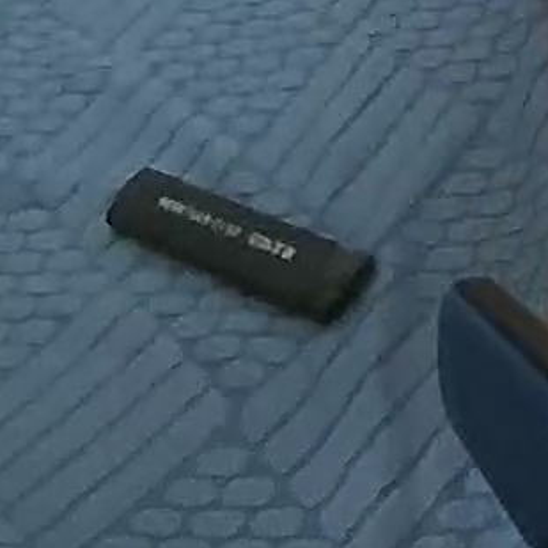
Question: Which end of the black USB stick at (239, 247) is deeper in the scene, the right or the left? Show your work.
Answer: Ends: right (365, 299); left (114, 193)
Axis, left to right (right, down, forward): x=0.83, y=0.35, z=-0.43
Result: Left.

